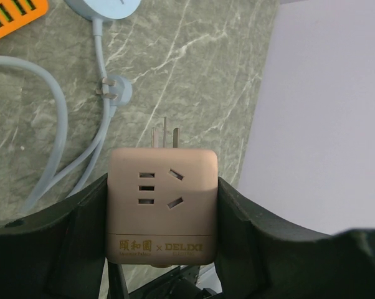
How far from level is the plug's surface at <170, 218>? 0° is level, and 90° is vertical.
55°.

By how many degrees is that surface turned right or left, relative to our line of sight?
1° right.

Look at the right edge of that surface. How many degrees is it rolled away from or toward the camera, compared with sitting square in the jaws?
2° away.

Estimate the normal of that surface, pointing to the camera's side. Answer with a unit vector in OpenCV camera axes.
(0.08, -0.17, -0.98)

